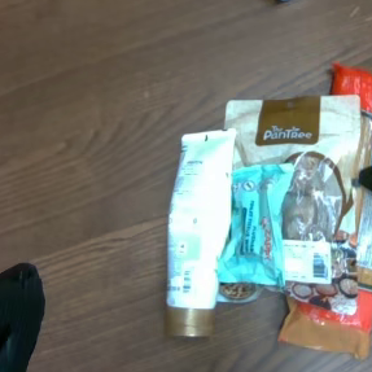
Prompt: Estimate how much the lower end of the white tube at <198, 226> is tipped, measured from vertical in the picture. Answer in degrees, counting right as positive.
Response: -5

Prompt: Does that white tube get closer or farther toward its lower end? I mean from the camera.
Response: Closer

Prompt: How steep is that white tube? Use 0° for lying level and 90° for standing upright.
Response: 5°

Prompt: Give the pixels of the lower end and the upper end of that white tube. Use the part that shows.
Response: <189, 335> and <206, 127>

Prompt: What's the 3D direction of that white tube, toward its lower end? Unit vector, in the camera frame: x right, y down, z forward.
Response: (-0.09, 0.97, -0.25)

